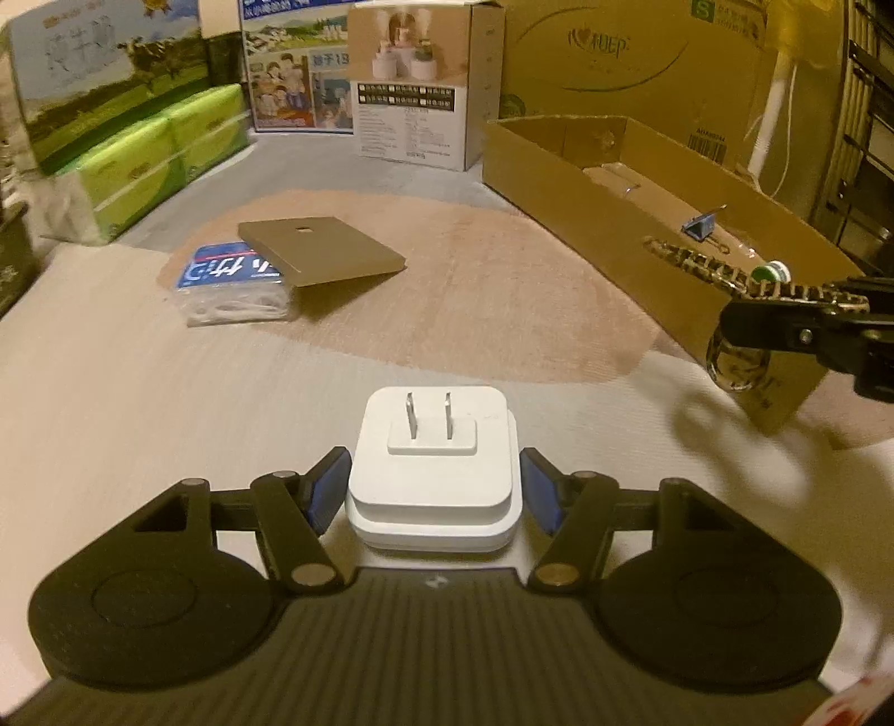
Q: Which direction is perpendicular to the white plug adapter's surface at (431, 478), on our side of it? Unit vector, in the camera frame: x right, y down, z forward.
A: x=-0.03, y=-0.72, z=-0.69
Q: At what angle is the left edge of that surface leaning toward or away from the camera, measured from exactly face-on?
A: away from the camera by 4 degrees
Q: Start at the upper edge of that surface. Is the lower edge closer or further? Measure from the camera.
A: closer
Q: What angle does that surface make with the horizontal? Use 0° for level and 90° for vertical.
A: 7 degrees
